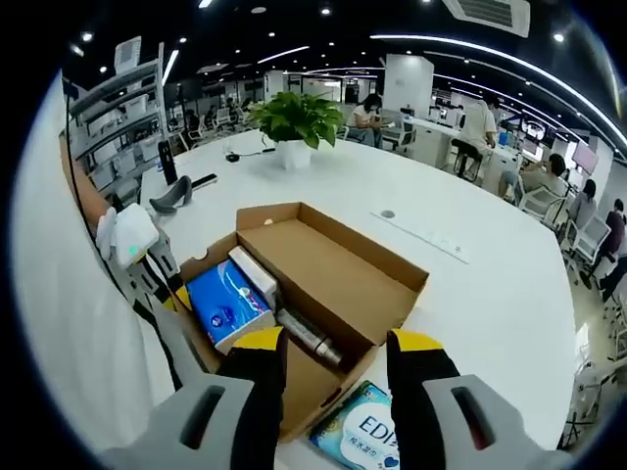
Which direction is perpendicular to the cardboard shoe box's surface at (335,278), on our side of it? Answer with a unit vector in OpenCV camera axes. [0.23, -0.88, -0.42]
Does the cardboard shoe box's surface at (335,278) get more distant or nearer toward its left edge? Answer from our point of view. Nearer
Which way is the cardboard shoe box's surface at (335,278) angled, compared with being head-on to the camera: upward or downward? Up
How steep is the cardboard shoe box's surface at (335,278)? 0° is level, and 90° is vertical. 20°
